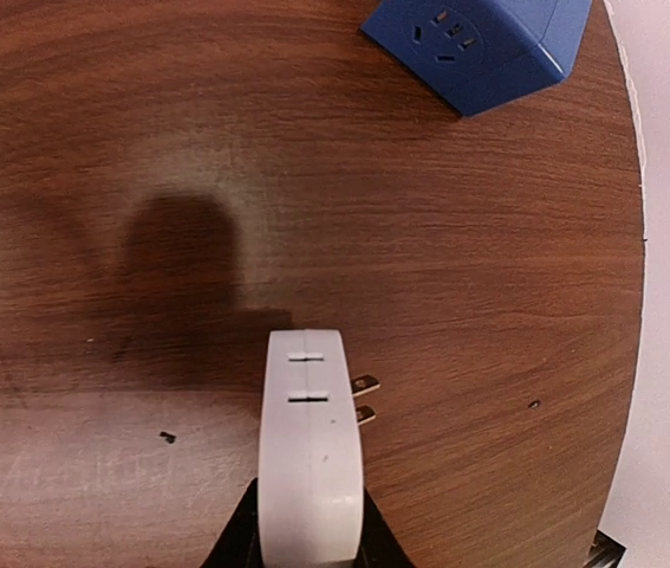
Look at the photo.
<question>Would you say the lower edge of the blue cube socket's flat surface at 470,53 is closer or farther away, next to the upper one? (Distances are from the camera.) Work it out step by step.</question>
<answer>Normal (right, down, forward): x=-0.53, y=0.84, z=-0.09
Result: farther away</answer>
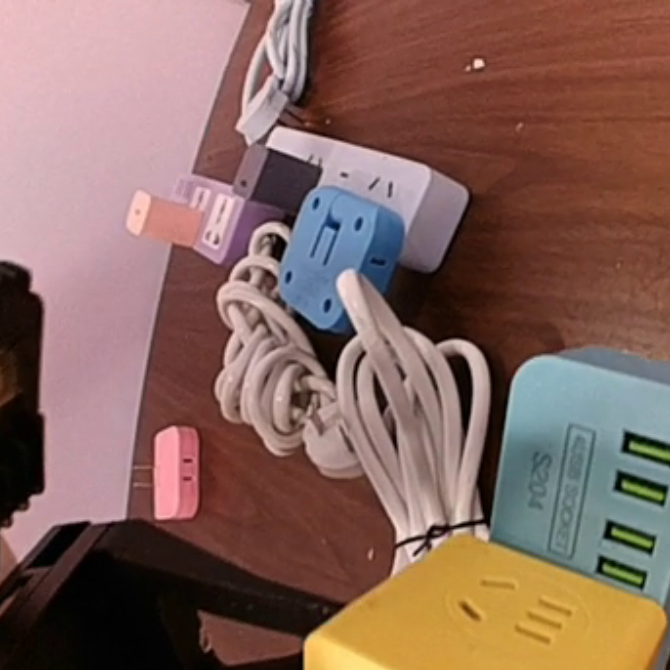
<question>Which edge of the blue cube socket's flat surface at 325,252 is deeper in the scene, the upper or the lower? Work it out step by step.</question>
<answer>Normal (right, down, forward): x=-0.81, y=-0.16, z=-0.57
Result: upper</answer>
